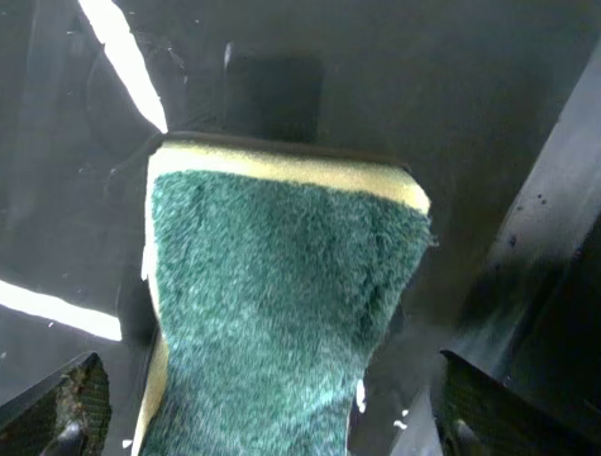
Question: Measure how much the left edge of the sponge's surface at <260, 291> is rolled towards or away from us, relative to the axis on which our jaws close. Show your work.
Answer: Normal (right, down, forward): [0.06, 0.32, -0.95]
Line between the fingertips: [1.00, 0.01, 0.07]
Result: away from us by 1 degree

